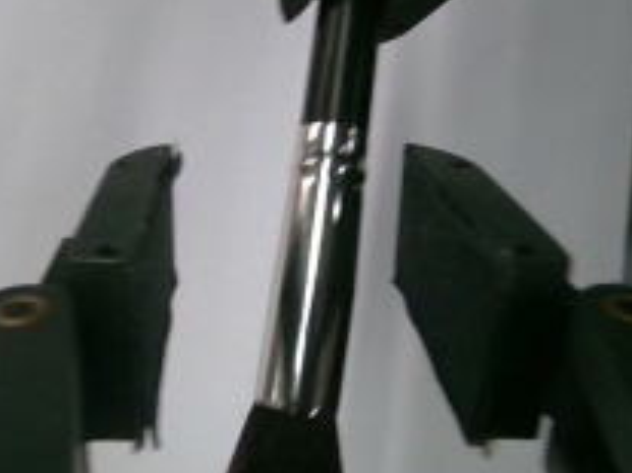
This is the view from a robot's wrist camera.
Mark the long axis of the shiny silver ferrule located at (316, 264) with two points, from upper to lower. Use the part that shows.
(337, 123) and (295, 412)

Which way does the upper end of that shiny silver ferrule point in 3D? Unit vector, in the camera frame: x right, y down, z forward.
x=0.15, y=-0.99, z=0.05

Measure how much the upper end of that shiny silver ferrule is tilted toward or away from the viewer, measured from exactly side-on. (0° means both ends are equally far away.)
Away by 1°.

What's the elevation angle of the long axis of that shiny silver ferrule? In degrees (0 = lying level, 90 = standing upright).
3°.

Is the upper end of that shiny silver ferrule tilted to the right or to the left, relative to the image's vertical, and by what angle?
Right by 8°.

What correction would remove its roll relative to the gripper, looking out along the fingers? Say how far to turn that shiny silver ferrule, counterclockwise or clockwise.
Turn it CCW by 10°.

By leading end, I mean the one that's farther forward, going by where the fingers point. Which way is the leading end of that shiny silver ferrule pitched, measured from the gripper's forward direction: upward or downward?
Up.

